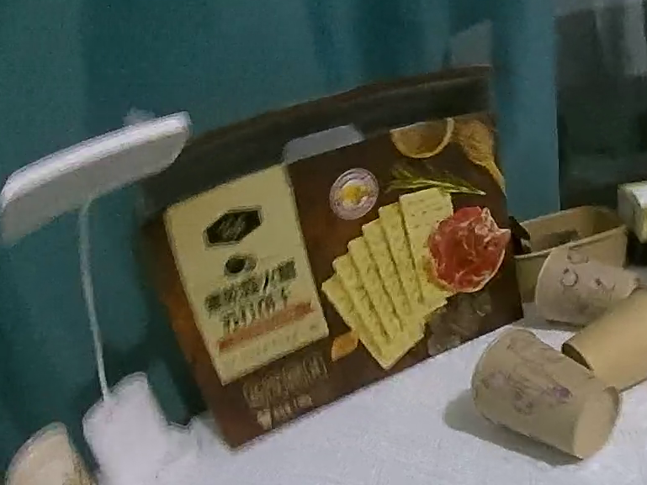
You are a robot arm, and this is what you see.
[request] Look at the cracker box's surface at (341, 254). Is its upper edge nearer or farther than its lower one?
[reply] nearer
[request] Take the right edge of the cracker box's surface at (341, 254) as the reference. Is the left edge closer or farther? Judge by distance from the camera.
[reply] closer
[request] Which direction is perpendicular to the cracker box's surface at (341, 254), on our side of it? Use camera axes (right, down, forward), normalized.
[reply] x=0.16, y=0.18, z=-0.97
